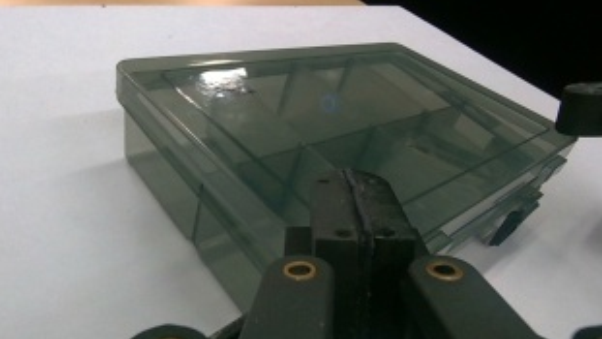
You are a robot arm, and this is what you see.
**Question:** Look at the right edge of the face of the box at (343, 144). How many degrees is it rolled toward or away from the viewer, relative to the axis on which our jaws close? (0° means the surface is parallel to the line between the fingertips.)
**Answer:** Away from the viewer by 16°

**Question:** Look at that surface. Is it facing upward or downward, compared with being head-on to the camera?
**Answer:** Upward

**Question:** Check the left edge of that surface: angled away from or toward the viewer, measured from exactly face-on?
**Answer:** Toward the viewer

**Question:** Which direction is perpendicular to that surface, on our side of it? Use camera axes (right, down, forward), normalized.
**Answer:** [0.27, -0.77, -0.57]

